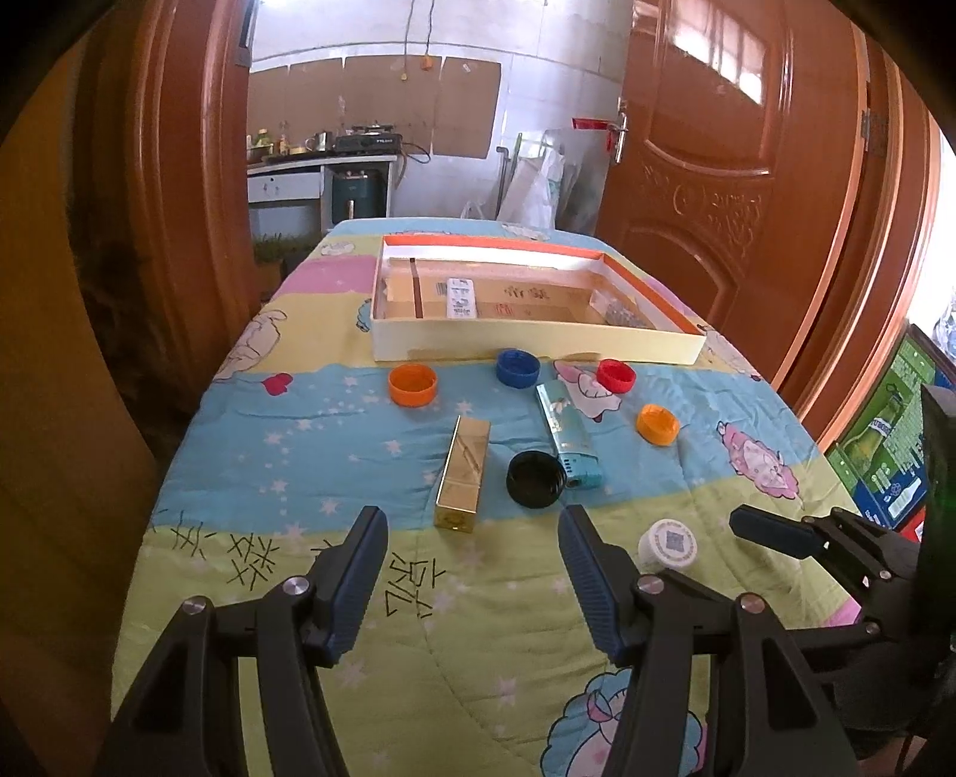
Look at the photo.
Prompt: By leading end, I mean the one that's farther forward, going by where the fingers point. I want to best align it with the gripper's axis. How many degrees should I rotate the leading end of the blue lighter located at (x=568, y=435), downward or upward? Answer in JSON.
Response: {"turn": "down", "degrees": 28}

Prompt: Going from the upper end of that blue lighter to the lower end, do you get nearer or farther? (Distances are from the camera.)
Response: nearer

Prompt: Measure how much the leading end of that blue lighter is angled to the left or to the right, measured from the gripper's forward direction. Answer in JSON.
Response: {"direction": "left", "degrees": 6}

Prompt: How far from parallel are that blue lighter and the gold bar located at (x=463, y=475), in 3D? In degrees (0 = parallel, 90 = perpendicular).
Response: 14 deg

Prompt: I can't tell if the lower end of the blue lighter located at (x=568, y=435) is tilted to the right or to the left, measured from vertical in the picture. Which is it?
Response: right

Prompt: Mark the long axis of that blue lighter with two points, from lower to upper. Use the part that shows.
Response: (x=588, y=490) and (x=548, y=380)

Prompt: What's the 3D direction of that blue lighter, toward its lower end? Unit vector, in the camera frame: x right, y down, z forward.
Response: x=0.10, y=0.63, z=-0.77

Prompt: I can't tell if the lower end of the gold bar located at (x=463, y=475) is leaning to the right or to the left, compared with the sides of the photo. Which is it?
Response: left

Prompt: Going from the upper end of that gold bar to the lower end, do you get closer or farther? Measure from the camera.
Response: closer

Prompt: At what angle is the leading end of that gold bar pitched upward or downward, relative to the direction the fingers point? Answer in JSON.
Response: {"direction": "up", "degrees": 29}

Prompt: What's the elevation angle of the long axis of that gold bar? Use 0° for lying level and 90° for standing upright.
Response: 2 deg

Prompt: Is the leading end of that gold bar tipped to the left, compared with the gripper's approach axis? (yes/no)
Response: no

